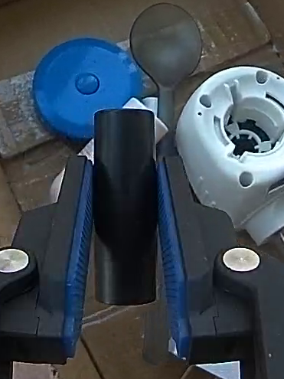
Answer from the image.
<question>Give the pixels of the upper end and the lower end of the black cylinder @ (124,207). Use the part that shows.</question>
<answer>(122,109) and (127,305)</answer>
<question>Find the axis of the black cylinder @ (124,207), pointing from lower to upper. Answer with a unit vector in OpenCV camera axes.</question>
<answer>(-0.03, -1.00, -0.06)</answer>
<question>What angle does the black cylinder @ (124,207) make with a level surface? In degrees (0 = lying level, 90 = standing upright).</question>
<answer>14 degrees.</answer>
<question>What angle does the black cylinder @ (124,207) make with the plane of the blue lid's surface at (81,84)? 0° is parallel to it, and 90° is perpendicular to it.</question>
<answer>14 degrees.</answer>
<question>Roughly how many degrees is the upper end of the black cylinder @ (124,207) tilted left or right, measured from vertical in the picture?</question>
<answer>1 degree left.</answer>
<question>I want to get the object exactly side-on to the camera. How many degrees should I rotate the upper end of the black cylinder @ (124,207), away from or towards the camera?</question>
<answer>Turn it 6 degrees away from the camera.</answer>
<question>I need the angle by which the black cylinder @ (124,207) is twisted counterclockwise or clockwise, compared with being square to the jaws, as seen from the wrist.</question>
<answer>2 degrees counterclockwise.</answer>
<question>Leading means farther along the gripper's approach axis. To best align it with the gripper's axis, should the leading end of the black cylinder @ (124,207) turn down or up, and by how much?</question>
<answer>Turn it 61 degrees down.</answer>
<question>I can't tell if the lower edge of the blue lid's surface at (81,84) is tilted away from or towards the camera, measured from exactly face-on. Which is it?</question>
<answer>Towards.</answer>
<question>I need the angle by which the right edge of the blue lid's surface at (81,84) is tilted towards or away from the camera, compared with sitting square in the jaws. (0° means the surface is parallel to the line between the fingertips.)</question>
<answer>3 degrees away.</answer>
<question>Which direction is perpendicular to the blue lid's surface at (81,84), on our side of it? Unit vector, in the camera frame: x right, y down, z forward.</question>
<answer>(0.10, -0.19, -0.98)</answer>
